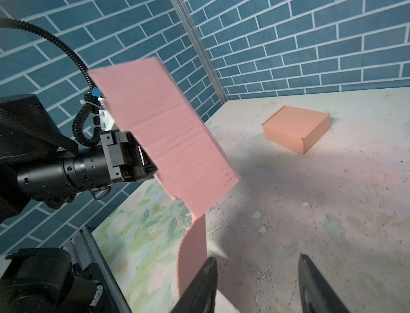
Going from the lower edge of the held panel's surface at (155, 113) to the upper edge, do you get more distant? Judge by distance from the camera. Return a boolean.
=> true
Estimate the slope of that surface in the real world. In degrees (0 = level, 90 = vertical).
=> 62°
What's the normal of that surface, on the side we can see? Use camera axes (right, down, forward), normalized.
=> (0.31, -0.25, -0.92)
